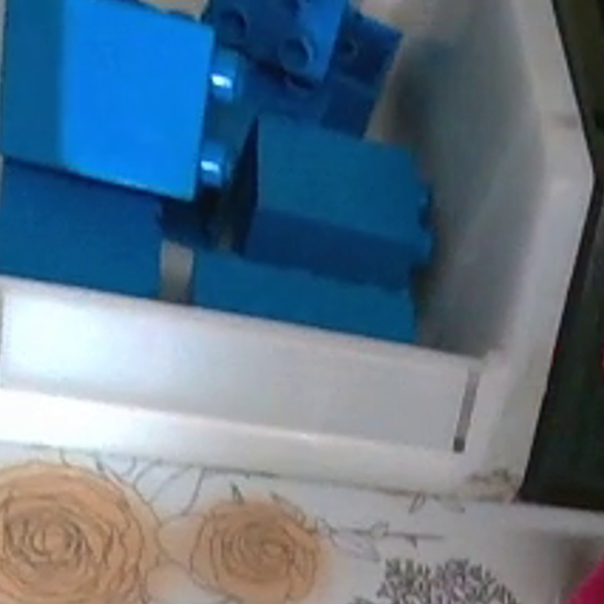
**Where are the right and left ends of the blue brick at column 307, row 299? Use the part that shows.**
column 417, row 322 and column 193, row 276

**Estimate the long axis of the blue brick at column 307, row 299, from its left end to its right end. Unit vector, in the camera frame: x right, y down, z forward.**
x=0.98, y=0.17, z=0.13

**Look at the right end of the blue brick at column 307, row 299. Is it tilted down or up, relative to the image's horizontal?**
down

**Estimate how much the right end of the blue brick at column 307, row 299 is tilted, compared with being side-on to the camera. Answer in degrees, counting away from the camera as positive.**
8

